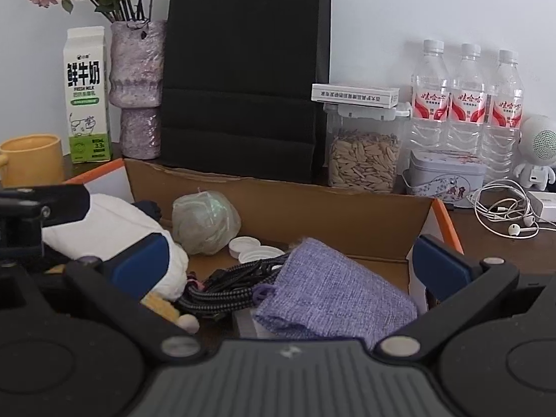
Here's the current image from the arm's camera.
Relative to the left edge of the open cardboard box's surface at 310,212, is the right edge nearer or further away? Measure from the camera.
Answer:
nearer
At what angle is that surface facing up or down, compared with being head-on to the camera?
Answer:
down by 24 degrees
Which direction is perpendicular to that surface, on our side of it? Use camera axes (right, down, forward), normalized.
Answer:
[-0.27, 0.39, -0.88]
